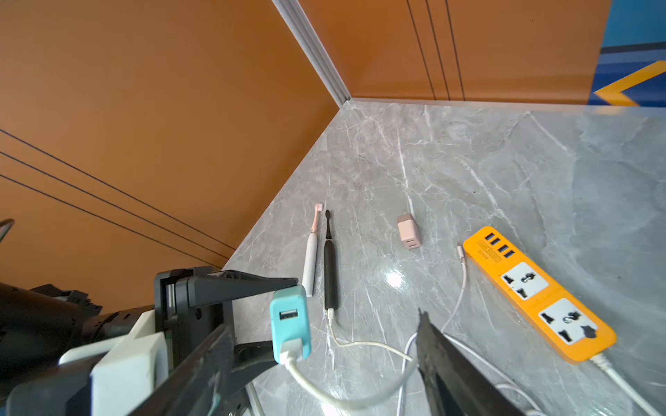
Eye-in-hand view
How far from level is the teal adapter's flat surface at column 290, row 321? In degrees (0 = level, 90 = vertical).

47 degrees

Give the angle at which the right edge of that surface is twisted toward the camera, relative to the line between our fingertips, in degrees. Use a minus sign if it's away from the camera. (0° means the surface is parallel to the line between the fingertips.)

-5

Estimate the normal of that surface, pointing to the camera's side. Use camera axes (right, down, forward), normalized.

(0.11, -0.14, -0.98)

